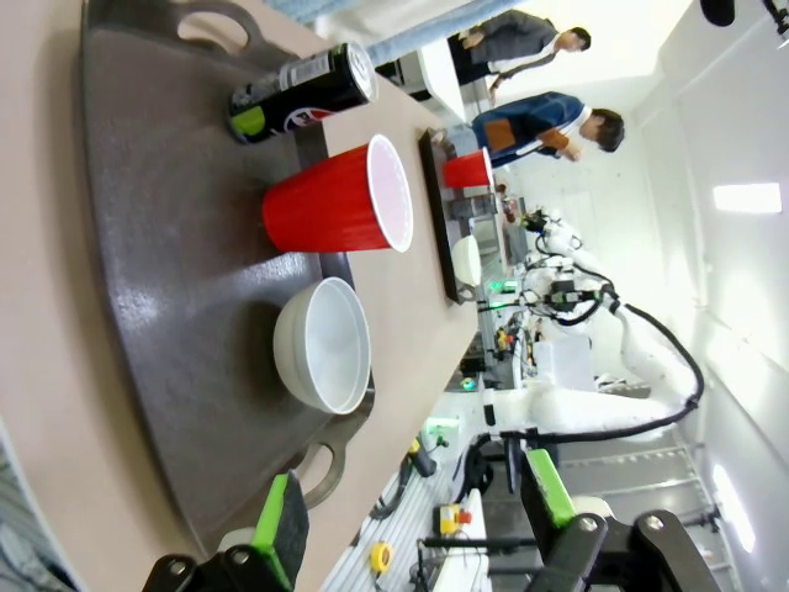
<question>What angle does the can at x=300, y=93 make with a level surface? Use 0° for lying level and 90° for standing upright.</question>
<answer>85°</answer>
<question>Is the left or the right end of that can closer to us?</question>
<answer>Right</answer>
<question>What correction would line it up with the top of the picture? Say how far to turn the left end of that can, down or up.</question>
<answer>Turn it 22° up</answer>
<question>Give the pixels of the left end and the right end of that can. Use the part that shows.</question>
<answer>x=229, y=125 and x=373, y=66</answer>
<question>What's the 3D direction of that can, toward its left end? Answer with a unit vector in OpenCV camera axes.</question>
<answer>[-0.93, 0.19, 0.30]</answer>
